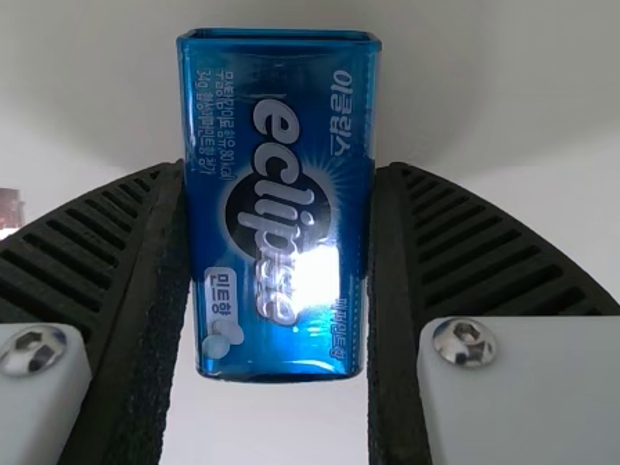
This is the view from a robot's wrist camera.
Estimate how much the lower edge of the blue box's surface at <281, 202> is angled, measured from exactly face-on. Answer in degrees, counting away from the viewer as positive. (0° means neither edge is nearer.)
19
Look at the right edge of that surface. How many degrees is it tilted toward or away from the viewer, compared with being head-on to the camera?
4° toward
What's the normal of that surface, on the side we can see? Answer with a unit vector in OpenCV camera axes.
(-0.01, 0.38, -0.92)
